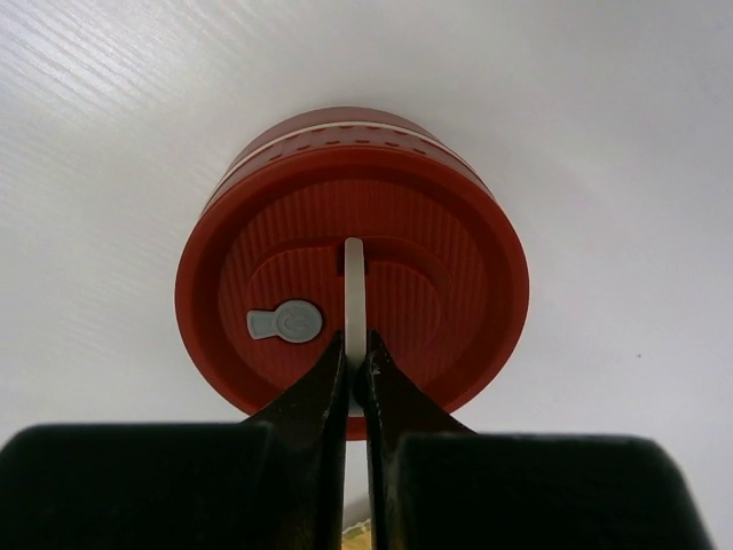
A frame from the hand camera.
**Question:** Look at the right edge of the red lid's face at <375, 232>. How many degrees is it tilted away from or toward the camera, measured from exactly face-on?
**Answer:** 5 degrees away from the camera

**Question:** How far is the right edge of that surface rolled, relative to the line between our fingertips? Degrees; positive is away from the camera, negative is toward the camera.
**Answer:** 3

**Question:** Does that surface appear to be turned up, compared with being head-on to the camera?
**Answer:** nope

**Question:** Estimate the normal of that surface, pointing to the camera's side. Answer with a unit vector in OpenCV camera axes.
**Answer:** (0.07, 0.45, -0.89)

